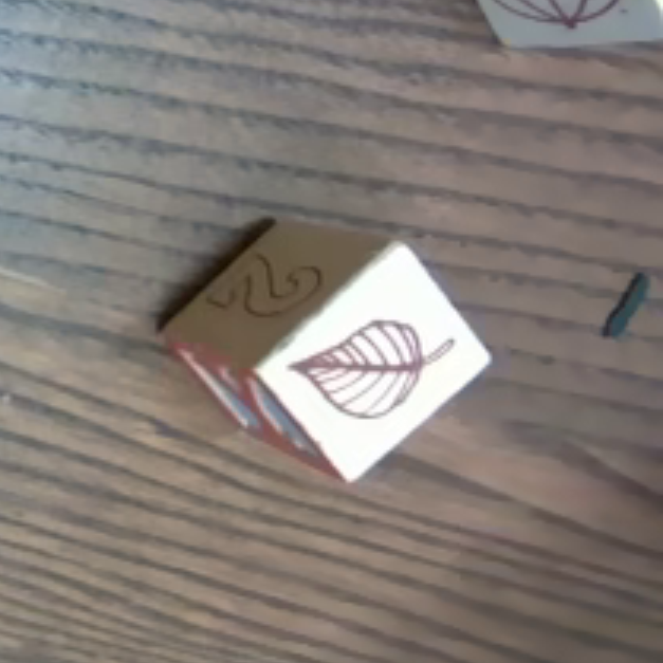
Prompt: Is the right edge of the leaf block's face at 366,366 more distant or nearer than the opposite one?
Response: more distant

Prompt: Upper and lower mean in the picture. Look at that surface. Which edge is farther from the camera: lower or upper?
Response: lower

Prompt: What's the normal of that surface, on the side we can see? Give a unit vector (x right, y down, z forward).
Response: (0.60, 0.16, -0.79)

